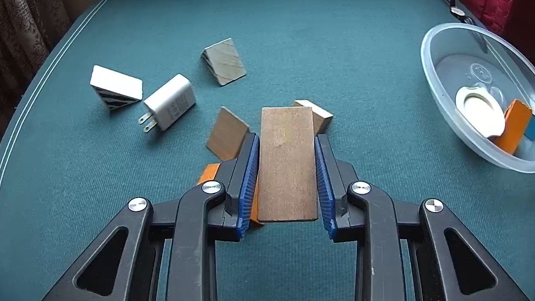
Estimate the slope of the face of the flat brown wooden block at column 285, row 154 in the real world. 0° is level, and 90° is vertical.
5°.
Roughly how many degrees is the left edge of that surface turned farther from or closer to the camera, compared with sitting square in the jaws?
0°.
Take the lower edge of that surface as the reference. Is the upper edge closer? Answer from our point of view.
No.
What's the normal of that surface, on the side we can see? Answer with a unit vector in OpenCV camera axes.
(-0.04, -0.38, -0.92)
